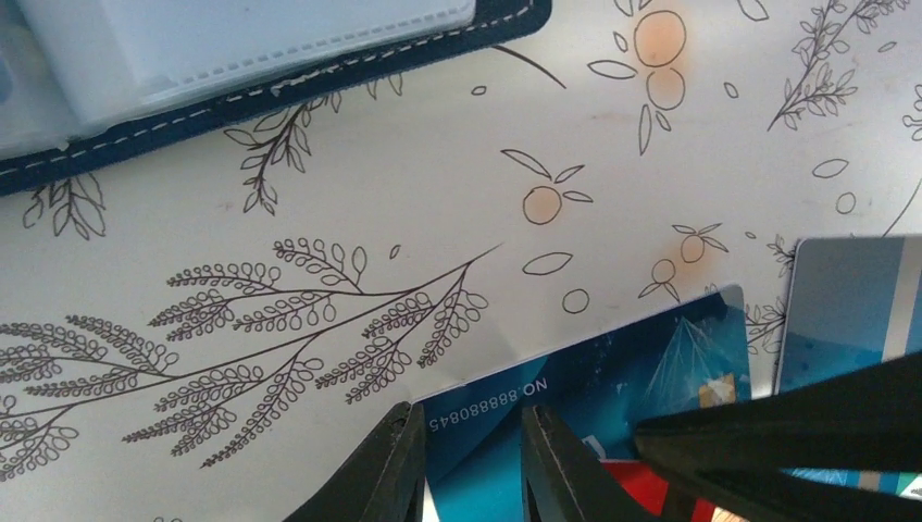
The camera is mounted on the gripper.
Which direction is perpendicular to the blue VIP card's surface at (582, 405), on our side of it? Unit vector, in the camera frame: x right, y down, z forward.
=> [0.27, 0.17, -0.95]
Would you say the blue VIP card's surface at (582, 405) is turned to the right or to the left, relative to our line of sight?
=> right
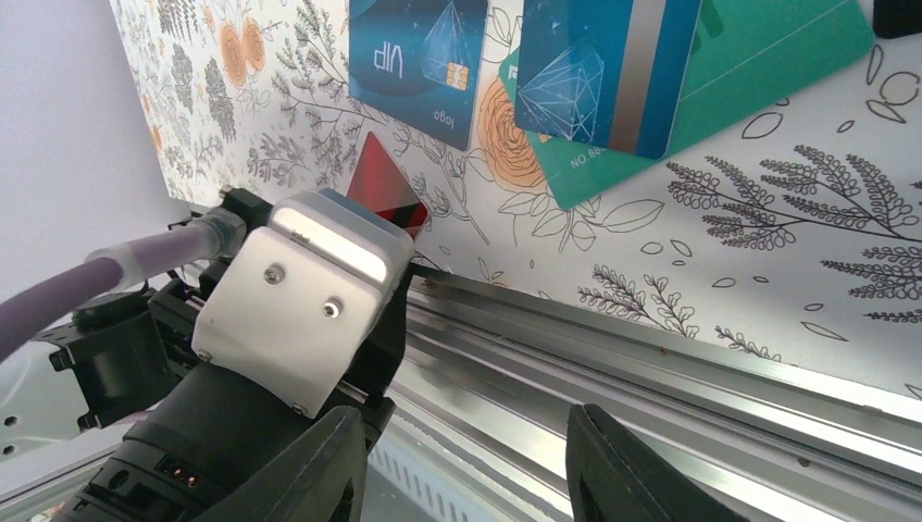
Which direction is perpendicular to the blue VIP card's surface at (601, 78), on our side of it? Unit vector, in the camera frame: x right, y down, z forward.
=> [-0.73, 0.27, -0.63]
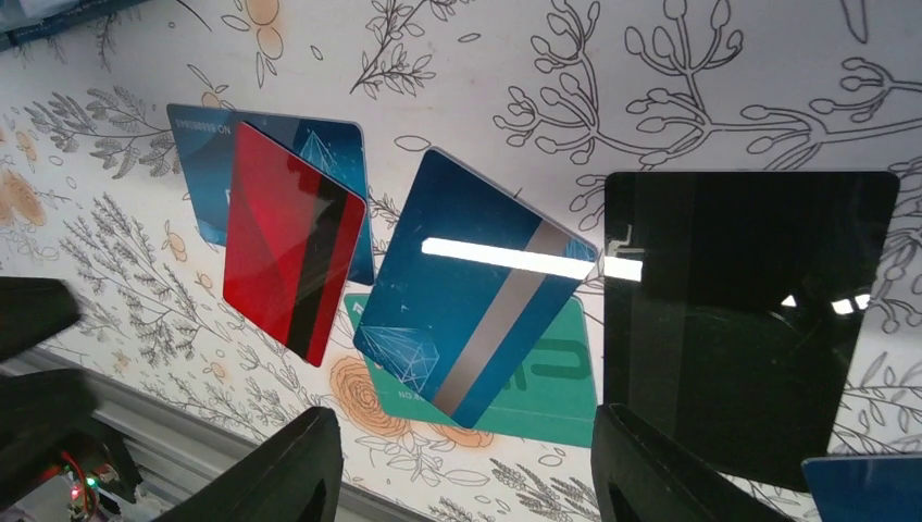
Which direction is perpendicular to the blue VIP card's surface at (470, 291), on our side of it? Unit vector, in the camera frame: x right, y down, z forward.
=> [-0.43, 0.40, -0.81]
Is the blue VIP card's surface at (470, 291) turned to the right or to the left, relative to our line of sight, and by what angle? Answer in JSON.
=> {"direction": "left", "degrees": 28}
